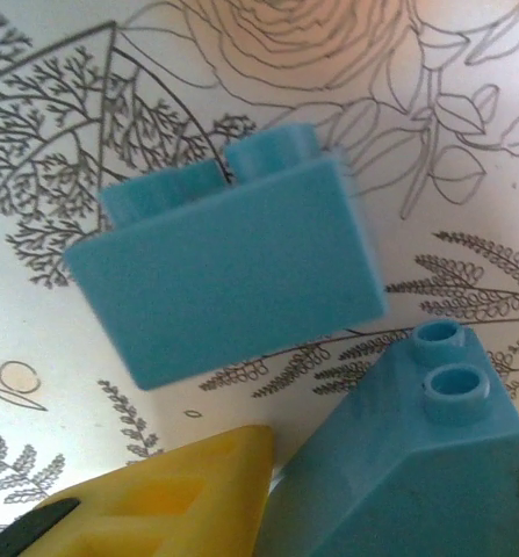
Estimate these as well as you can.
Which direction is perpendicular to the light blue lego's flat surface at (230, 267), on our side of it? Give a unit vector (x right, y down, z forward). x=-0.20, y=0.32, z=-0.93
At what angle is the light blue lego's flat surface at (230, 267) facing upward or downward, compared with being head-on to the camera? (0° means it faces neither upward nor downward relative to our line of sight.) 18 deg downward
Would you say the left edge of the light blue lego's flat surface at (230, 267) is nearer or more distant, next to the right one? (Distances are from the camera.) more distant
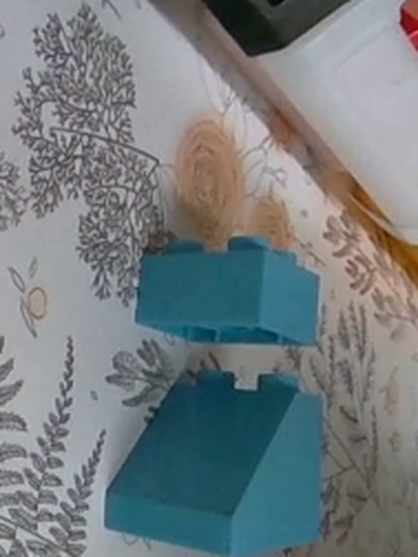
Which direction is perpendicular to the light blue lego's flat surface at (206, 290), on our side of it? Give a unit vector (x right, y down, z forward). x=-0.47, y=-0.18, z=-0.87
